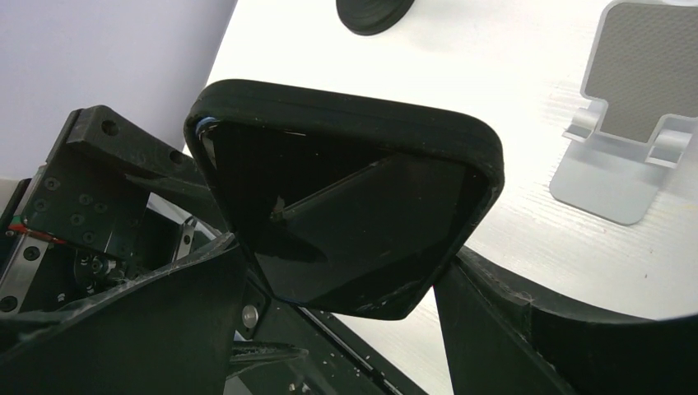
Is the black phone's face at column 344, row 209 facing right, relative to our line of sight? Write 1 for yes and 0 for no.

0

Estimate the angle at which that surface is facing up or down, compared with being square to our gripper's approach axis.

6 degrees down

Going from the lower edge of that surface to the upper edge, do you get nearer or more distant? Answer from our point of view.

nearer

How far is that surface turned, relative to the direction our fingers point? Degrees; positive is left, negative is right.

8

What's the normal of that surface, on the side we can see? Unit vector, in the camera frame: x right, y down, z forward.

[-0.14, 0.82, -0.55]

